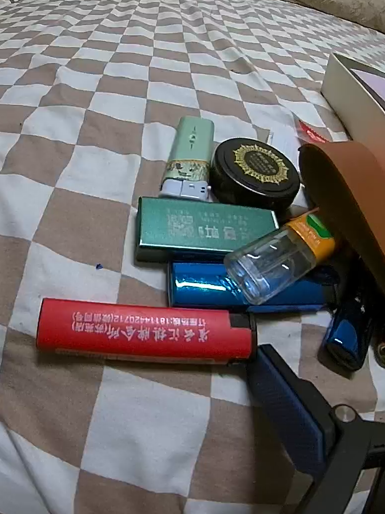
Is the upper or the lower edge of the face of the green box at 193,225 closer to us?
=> lower
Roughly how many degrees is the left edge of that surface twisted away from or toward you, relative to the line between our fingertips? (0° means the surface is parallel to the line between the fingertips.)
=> away by 3 deg
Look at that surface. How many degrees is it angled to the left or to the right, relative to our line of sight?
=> right by 12 deg
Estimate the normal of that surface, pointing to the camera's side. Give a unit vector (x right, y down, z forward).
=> x=0.17, y=-0.53, z=-0.83
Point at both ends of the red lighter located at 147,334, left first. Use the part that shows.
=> 38,322 and 256,340
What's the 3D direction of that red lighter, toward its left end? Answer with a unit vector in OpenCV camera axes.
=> x=-0.97, y=-0.10, z=-0.21
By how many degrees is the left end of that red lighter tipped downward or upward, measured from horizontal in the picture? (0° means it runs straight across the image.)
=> up by 5 deg
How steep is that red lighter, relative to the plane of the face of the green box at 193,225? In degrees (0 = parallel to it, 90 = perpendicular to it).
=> 3 deg
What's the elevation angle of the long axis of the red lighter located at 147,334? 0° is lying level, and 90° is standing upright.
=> 2 deg
